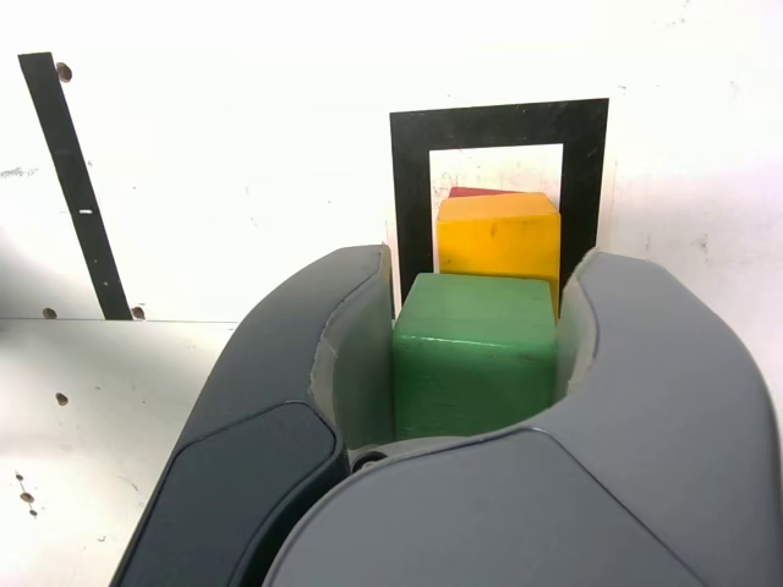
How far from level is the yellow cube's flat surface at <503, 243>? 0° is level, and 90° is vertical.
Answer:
6 degrees.
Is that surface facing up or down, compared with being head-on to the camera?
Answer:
Down.
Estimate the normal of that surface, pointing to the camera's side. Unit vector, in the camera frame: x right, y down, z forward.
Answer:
x=-0.16, y=0.28, z=-0.95
